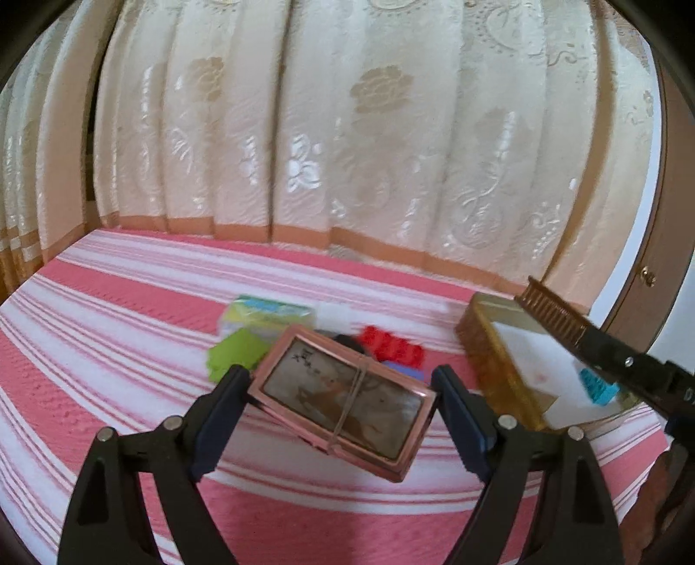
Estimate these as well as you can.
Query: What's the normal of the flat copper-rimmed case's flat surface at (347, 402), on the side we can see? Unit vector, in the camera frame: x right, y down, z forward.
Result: x=0.04, y=-0.63, z=-0.77
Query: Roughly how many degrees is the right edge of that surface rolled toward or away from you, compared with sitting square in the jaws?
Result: 0°
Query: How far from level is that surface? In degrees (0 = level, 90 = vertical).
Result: 22°
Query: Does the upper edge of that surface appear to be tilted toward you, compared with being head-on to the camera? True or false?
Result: false
